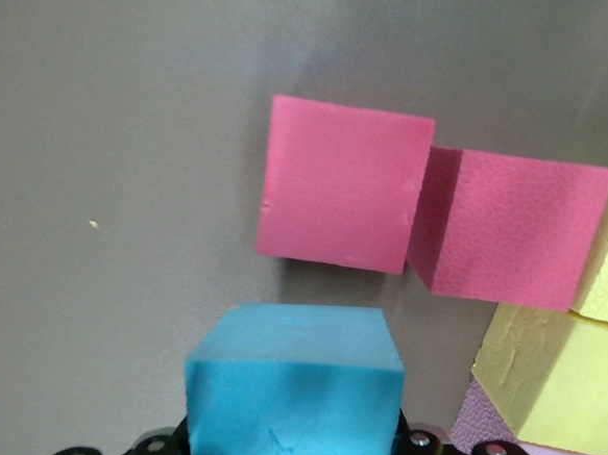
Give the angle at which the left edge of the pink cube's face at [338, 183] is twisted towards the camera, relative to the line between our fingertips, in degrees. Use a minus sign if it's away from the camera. 2
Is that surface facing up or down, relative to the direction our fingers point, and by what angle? down by 10°
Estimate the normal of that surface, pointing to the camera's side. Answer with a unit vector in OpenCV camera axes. x=0.00, y=0.24, z=-0.97
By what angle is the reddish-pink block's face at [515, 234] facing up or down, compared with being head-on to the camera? down by 16°
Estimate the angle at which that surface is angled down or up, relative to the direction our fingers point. down by 10°
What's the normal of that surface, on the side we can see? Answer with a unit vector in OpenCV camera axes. x=-0.06, y=0.23, z=-0.97
